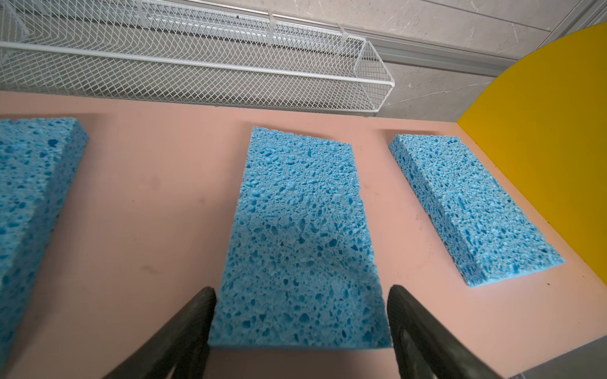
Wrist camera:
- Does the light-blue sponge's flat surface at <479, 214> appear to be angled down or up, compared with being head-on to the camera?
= Up.
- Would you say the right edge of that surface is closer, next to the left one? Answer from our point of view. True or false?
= False.
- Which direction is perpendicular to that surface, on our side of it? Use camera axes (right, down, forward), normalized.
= [0.20, -0.59, -0.78]
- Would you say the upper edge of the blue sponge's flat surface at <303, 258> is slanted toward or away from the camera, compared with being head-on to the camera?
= Away.
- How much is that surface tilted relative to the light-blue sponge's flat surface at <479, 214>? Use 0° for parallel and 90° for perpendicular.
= 3°.
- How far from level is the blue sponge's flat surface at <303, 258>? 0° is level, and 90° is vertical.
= 4°.
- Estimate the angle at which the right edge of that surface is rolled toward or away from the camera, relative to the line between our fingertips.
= Away by 10°.
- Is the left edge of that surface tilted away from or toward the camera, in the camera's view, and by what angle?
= Toward by 11°.
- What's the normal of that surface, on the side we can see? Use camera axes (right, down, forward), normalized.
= [0.18, -0.63, -0.75]
